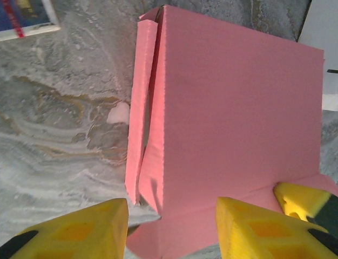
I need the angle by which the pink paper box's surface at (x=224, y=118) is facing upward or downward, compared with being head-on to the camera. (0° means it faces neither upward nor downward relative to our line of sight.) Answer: Down by 6°
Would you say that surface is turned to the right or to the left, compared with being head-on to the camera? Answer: Right
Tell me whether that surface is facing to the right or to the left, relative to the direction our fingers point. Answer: Right
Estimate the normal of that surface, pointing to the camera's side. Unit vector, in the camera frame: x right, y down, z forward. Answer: x=0.51, y=0.12, z=-0.86
